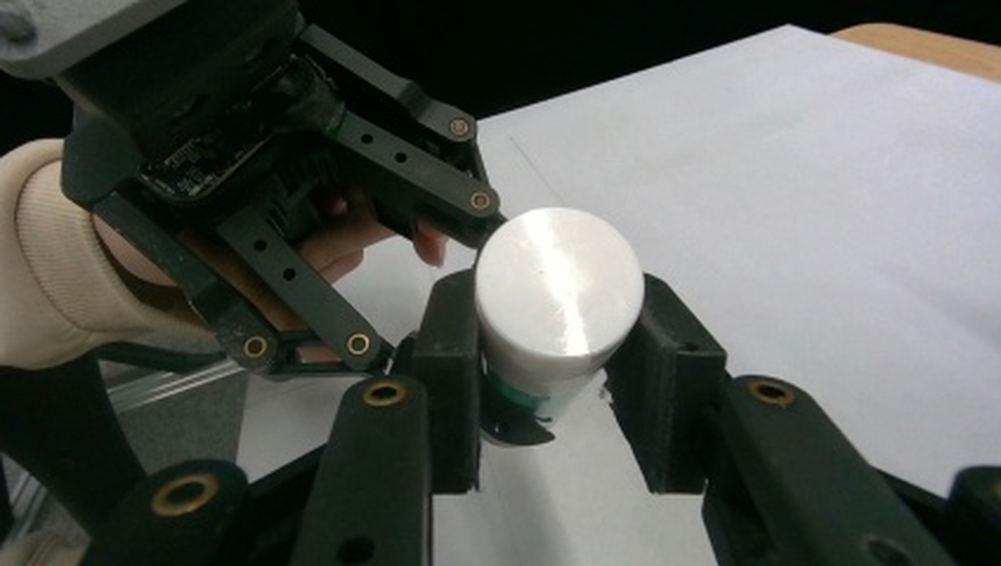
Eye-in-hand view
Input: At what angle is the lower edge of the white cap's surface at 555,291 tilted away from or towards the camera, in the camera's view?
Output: Towards by 26 degrees.
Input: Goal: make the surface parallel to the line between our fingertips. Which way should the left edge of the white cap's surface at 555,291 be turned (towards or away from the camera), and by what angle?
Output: 0 degrees.
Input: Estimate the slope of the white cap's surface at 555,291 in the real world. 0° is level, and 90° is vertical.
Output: 26 degrees.
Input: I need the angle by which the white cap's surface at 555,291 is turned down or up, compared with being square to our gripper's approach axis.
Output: Up by 45 degrees.
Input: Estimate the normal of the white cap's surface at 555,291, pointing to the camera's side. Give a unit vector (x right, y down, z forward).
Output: [0.01, -0.45, -0.89]
